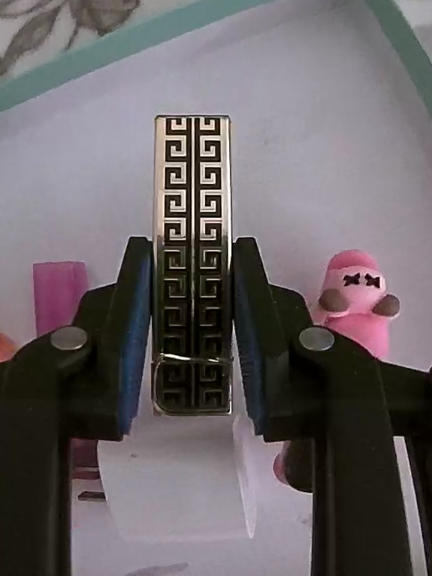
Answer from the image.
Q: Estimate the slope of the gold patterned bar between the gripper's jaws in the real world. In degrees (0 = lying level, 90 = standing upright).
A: 1 degree
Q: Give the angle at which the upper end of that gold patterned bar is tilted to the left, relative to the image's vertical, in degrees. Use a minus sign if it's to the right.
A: 1
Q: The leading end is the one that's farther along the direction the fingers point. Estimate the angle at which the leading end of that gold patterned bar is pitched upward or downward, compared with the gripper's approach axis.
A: Upward by 57 degrees
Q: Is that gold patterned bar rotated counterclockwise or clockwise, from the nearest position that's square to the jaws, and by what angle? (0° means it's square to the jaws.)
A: Counterclockwise by 1 degree
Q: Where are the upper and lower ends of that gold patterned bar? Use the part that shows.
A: x=190, y=115 and x=194, y=414
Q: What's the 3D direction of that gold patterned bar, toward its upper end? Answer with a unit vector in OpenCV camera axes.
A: (-0.02, -1.00, -0.02)
